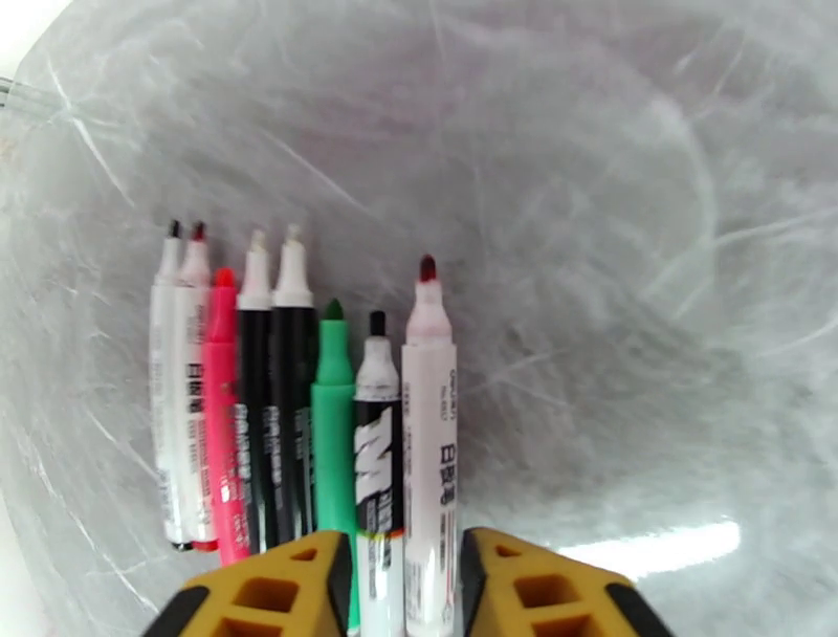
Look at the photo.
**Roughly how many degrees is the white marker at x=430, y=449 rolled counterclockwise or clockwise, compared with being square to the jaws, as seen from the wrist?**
1 degree CCW

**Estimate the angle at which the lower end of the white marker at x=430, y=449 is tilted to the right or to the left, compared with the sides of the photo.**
1 degree right

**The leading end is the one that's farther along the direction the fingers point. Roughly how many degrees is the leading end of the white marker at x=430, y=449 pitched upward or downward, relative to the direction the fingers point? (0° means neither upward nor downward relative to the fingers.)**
60 degrees up

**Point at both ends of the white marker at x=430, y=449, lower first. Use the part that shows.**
x=430, y=636 and x=426, y=256

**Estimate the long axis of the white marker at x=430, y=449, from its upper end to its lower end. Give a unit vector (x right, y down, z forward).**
[0.02, 1.00, -0.08]

